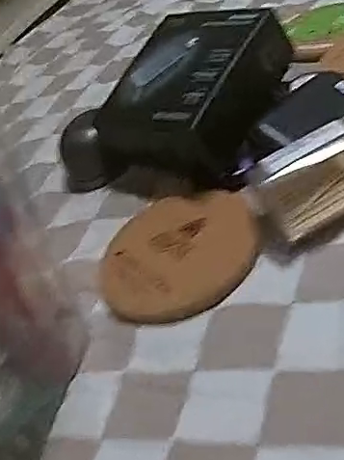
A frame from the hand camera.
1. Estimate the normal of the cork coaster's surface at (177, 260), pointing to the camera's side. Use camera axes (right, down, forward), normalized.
(-0.35, -0.71, -0.61)
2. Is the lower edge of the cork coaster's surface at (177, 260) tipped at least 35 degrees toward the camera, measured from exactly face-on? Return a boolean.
true
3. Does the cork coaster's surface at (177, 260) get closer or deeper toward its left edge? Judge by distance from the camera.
deeper
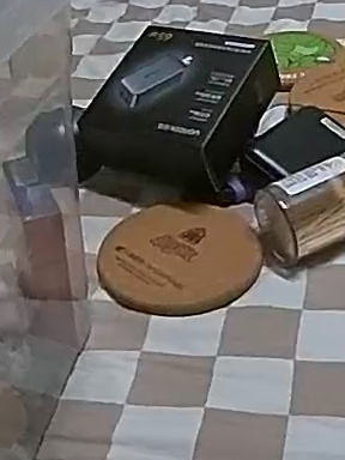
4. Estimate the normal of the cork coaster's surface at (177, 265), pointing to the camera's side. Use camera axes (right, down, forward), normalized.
(-0.07, -0.78, -0.62)
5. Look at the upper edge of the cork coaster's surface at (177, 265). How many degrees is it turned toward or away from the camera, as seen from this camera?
away by 49 degrees
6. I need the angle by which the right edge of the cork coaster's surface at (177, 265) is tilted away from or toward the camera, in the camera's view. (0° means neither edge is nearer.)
toward by 6 degrees
